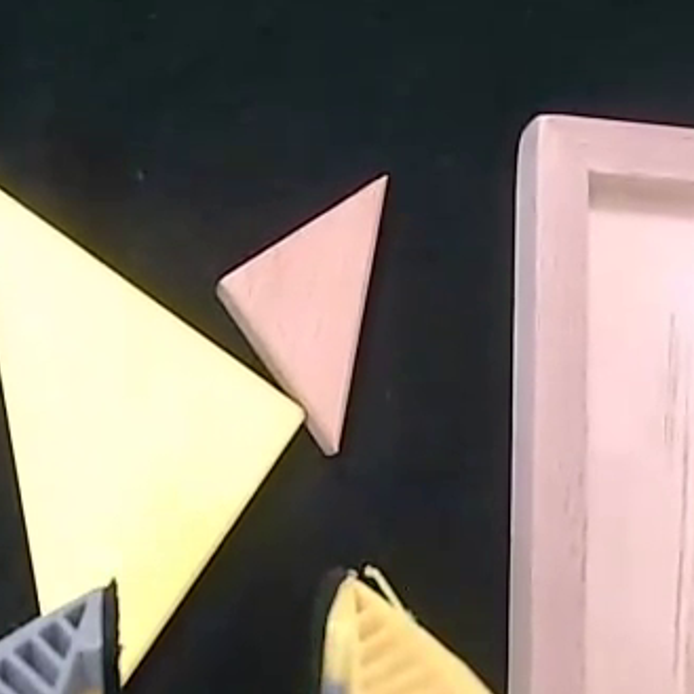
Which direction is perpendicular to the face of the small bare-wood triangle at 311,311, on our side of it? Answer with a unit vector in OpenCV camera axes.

x=0.28, y=-0.24, z=-0.93

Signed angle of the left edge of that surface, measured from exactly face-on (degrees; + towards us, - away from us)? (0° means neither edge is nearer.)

15

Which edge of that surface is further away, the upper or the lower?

the upper edge

